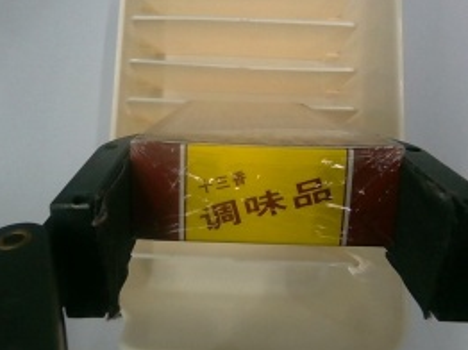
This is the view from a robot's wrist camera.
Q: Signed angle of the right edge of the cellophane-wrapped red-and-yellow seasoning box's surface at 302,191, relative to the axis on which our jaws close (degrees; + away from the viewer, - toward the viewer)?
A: 1
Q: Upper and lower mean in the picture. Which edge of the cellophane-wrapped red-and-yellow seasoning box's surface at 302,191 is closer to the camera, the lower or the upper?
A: the upper edge
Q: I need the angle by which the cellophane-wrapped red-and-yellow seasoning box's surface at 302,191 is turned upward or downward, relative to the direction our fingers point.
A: upward by 7°
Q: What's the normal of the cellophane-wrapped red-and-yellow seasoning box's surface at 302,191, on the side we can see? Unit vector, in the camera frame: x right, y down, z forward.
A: (0.06, 0.27, -0.96)
